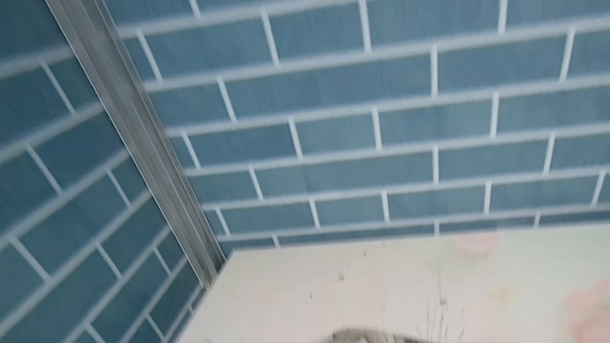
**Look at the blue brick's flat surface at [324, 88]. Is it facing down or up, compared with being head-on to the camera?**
Down

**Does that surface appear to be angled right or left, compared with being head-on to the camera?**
Left

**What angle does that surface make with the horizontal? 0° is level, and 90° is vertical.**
89°

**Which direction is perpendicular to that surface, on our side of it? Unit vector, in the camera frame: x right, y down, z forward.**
(-0.26, 0.37, -0.89)

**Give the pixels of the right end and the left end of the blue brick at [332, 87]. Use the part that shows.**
[430, 73] and [230, 101]

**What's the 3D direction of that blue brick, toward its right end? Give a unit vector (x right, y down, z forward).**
(0.94, -0.13, -0.33)

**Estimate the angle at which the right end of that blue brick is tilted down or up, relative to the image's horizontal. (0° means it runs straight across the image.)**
Up by 8°

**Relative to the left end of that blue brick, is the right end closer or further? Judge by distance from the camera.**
Closer

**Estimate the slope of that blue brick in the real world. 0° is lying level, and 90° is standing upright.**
0°

